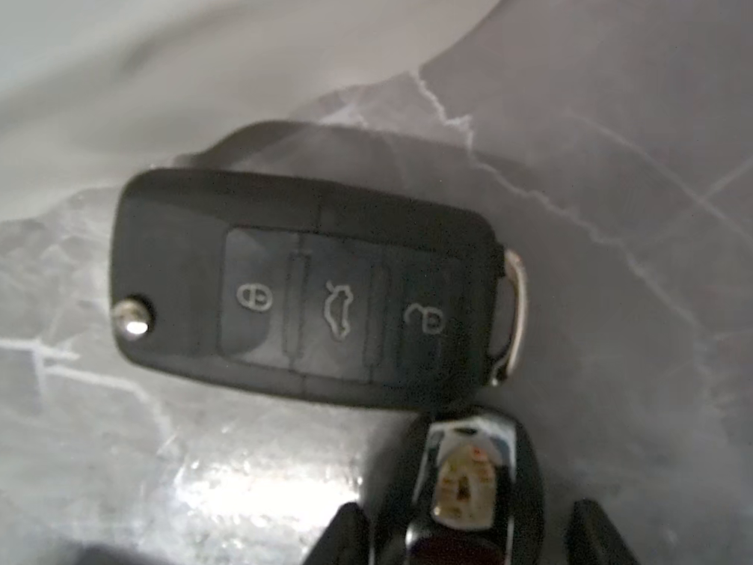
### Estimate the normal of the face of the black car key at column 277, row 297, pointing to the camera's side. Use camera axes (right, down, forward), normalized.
[-0.21, 0.16, -0.97]

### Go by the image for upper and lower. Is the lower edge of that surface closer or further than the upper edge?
further

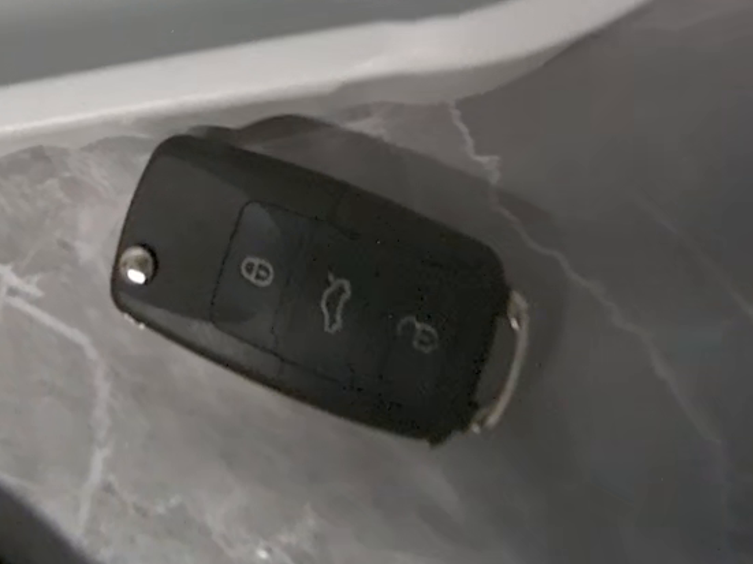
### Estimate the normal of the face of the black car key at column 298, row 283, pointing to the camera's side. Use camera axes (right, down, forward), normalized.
[-0.09, -0.03, -1.00]

